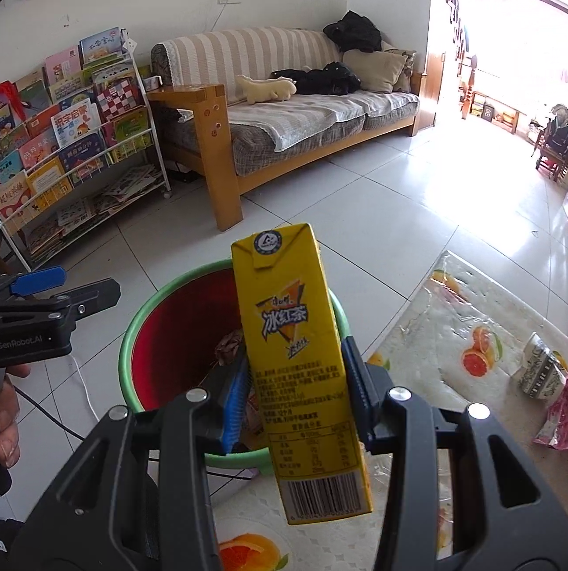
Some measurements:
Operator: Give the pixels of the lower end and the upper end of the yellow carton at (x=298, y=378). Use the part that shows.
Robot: (x=329, y=522) and (x=271, y=229)
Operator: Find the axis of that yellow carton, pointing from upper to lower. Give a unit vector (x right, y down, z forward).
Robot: x=0.17, y=0.94, z=-0.31
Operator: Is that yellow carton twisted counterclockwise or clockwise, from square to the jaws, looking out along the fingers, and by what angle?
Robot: 13 deg CCW
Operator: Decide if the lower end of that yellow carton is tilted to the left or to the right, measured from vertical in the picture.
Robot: right
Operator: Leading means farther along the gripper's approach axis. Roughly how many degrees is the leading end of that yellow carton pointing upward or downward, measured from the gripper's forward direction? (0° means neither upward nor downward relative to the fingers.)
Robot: 55 deg up
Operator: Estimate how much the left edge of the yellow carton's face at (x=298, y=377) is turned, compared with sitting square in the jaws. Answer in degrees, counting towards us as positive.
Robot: -9
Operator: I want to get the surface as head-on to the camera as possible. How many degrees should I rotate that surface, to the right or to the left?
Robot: turn it 8 deg right
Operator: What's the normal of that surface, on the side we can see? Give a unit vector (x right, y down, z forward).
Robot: x=-0.19, y=-0.28, z=-0.94
